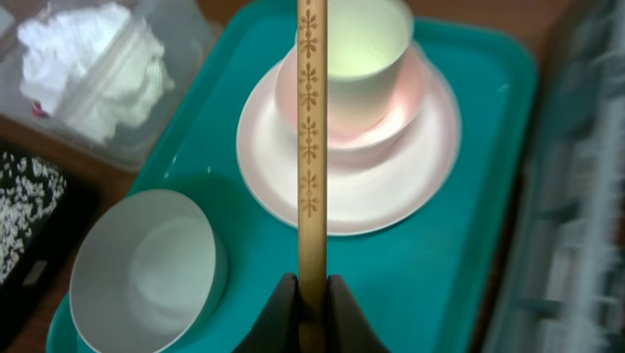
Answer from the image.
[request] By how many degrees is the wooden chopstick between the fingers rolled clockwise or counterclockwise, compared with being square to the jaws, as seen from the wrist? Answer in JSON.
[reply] {"direction": "none", "degrees": 0}
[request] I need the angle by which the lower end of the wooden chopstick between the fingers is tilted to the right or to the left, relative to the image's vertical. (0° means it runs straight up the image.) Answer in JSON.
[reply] {"direction": "none", "degrees": 0}
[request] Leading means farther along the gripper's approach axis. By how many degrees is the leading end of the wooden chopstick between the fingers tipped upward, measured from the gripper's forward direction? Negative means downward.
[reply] 66
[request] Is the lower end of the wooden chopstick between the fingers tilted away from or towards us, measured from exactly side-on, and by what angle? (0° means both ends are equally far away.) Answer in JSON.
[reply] {"direction": "away", "degrees": 1}
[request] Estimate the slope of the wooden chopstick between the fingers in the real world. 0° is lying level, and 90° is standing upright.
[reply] 21 deg
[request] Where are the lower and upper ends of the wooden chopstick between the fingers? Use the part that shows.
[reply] (312,351) and (313,0)
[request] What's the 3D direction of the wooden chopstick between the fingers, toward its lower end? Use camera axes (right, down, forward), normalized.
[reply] [0.00, 1.00, 0.01]
